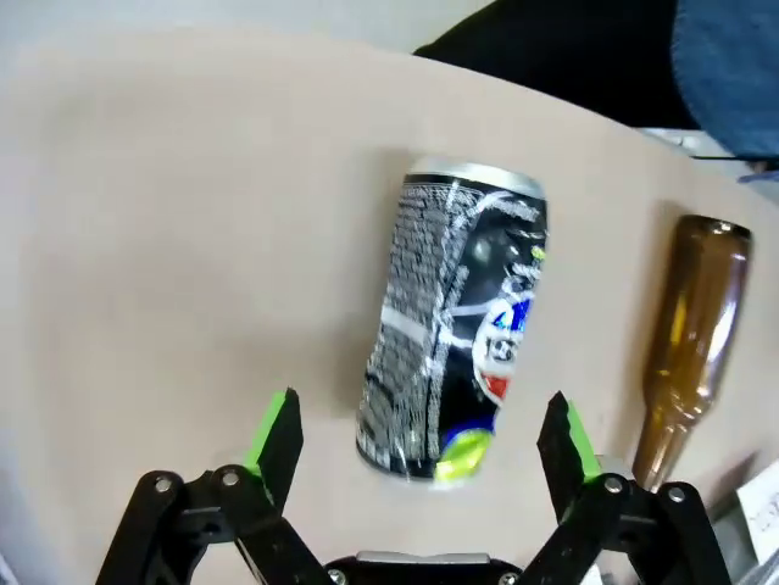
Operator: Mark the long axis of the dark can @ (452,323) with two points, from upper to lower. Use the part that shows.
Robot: (476,163) and (422,481)
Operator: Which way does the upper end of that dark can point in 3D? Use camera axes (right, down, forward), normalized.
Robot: (0.13, -0.97, -0.18)
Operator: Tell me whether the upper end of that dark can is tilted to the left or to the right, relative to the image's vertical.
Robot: Right
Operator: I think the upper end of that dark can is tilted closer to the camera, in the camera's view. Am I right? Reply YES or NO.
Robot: YES
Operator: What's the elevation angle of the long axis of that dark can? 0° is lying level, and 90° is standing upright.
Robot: 0°
